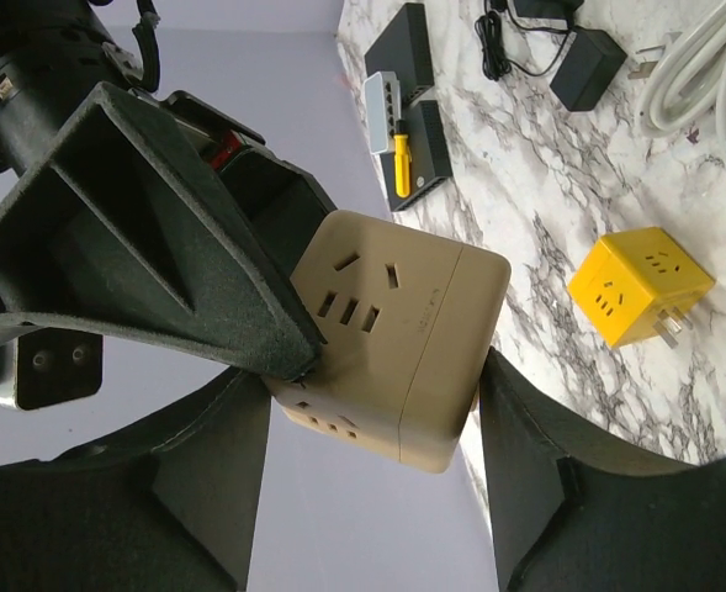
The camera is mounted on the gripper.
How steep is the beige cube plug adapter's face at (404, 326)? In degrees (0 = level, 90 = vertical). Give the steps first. Normal (right, down, forward): [-0.15, -0.42, -0.89]
Up: [-0.93, 0.17, -0.31]
Result: 70°
